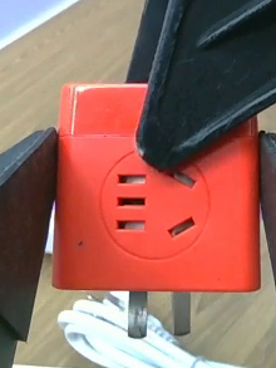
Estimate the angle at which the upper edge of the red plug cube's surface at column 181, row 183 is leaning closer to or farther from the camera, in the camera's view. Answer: closer by 1°
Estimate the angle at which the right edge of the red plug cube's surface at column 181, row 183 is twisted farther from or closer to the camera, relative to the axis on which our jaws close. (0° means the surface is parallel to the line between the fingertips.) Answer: closer by 1°
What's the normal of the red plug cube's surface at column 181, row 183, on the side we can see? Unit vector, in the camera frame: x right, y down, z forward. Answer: [-0.10, 0.01, -1.00]
